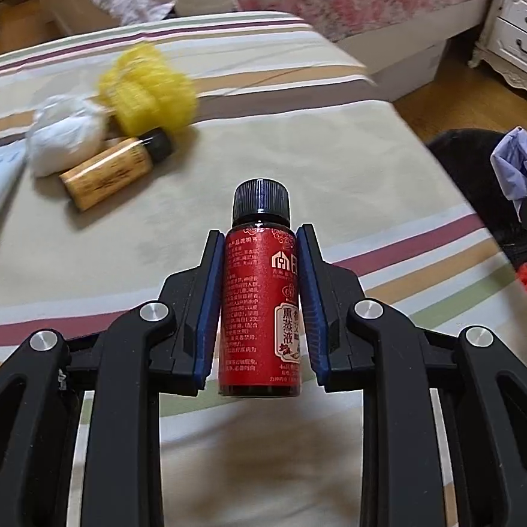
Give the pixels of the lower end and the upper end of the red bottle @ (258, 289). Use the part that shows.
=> (256, 397) and (260, 179)
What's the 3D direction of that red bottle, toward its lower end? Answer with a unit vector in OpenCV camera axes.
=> (-0.01, 0.95, -0.32)
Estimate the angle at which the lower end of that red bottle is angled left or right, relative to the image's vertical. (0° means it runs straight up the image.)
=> Left by 1 deg
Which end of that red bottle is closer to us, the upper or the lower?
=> Lower
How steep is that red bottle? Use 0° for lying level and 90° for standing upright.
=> 11 deg
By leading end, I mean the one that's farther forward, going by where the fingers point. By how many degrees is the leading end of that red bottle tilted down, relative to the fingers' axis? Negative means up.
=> -39
